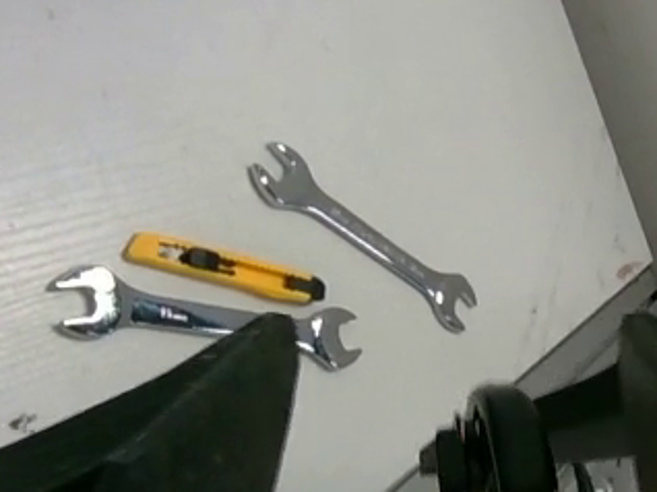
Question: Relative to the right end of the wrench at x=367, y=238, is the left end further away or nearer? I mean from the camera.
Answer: Nearer.

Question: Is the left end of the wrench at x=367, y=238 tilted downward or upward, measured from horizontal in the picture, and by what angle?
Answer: 35° up.

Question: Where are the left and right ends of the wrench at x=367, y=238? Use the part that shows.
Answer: x=255, y=159 and x=474, y=314

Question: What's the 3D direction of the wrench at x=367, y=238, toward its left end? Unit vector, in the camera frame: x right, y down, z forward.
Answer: [-0.71, -0.49, -0.51]

